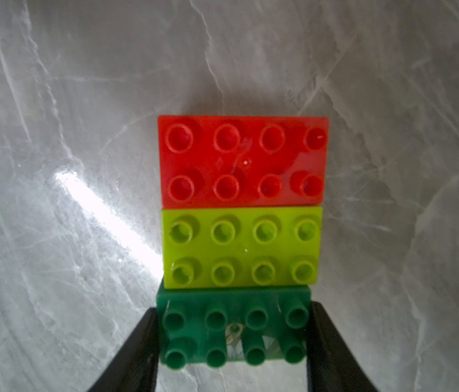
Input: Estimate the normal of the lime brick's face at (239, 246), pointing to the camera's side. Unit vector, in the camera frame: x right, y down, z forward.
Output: [0.10, 0.17, -0.98]
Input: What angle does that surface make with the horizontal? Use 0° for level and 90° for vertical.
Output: 1 degree
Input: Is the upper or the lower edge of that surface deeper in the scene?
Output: Lower
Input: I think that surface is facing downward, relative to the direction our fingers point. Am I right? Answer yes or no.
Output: No
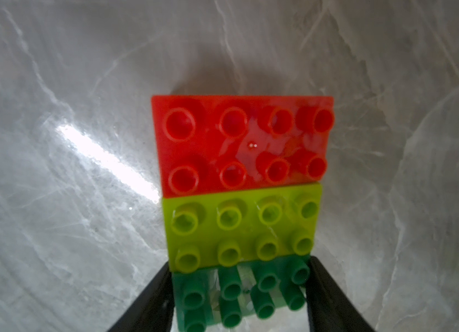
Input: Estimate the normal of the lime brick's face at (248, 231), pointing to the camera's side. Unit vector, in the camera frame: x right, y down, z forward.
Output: [0.16, 0.30, -0.94]
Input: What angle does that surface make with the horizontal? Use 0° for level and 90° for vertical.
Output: 1 degree
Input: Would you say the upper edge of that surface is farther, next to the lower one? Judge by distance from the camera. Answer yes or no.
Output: No
